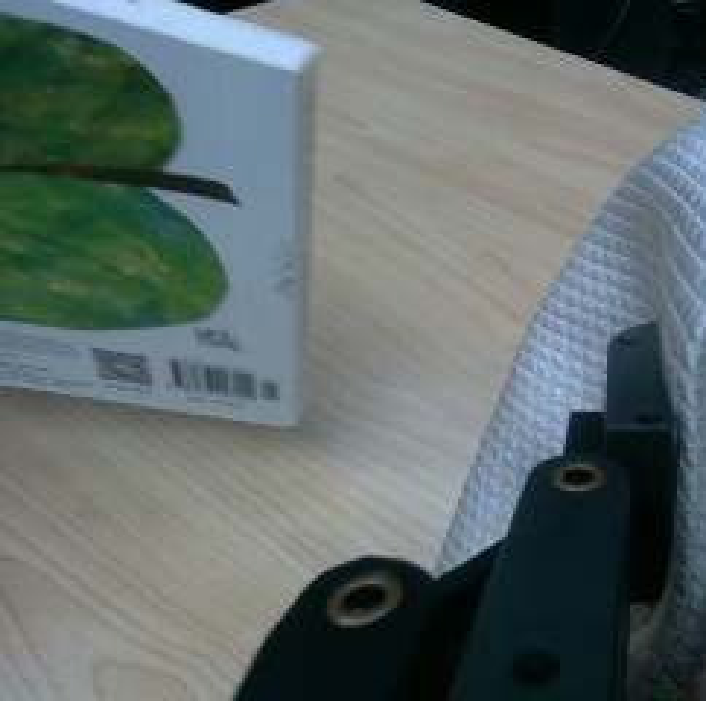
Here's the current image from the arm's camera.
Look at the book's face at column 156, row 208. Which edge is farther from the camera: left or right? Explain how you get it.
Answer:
Normal (right, down, forward): (-0.23, 0.69, -0.68)
Result: left
